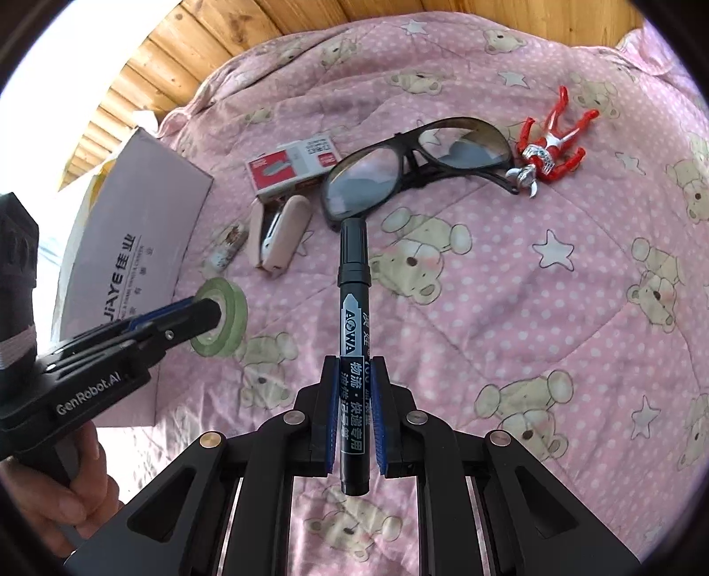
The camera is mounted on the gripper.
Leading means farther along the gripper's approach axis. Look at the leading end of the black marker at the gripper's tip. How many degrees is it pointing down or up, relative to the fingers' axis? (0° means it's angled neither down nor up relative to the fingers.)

up by 57 degrees

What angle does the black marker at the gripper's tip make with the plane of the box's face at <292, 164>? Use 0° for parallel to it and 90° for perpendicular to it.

7 degrees

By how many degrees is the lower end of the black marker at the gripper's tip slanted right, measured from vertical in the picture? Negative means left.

0

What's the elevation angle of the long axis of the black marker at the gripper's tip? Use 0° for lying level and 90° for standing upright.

3 degrees

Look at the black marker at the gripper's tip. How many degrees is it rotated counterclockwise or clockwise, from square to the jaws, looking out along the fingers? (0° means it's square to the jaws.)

0 degrees

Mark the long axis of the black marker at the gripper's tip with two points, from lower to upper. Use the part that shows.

<354, 495> and <354, 218>

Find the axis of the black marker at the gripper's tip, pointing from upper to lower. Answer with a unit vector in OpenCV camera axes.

x=0.00, y=0.95, z=-0.32

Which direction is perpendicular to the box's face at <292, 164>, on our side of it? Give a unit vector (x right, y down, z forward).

x=0.14, y=-0.20, z=-0.97

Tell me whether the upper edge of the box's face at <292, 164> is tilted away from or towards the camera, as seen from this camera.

away from the camera

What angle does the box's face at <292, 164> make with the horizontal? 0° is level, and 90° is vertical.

30 degrees

